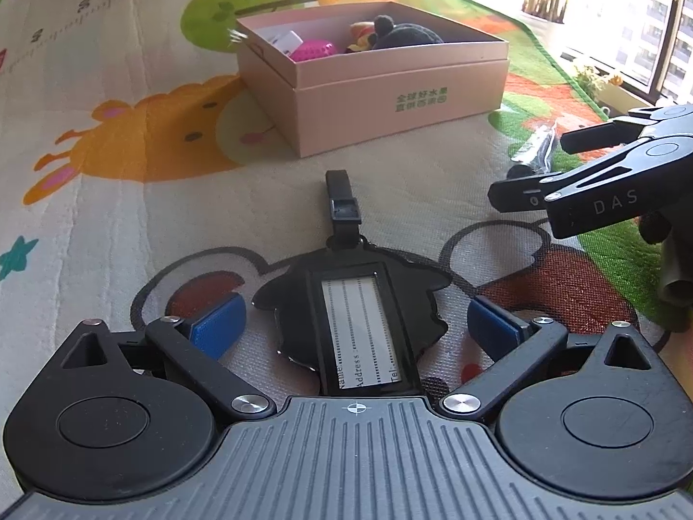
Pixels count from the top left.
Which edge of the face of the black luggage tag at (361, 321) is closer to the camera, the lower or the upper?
the lower edge
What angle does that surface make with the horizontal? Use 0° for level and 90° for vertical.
1 deg
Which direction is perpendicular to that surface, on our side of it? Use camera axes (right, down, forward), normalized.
x=-0.02, y=-0.63, z=-0.77
